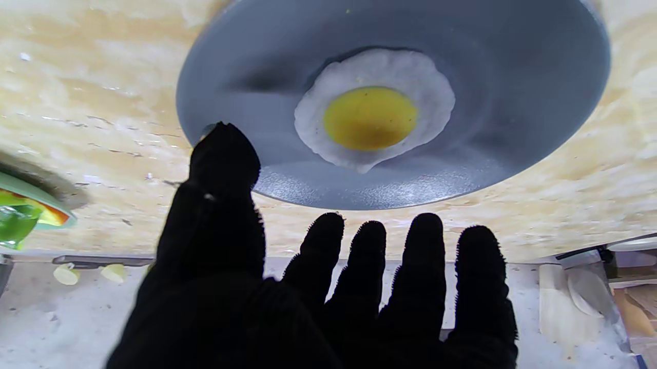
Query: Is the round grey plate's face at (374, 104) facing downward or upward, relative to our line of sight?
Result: down
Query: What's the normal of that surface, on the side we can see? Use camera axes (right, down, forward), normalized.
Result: x=0.00, y=0.88, z=-0.47
